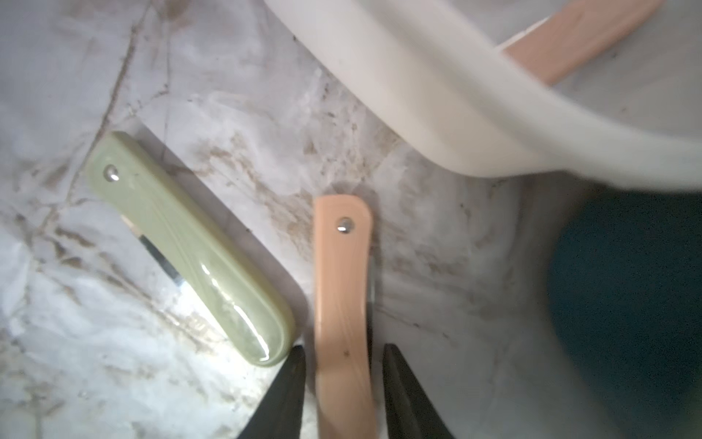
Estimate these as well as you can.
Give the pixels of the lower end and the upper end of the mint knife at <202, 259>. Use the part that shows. <286, 354> and <98, 138>
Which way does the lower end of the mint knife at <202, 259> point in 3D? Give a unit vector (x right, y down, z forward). [0.70, 0.72, -0.02]
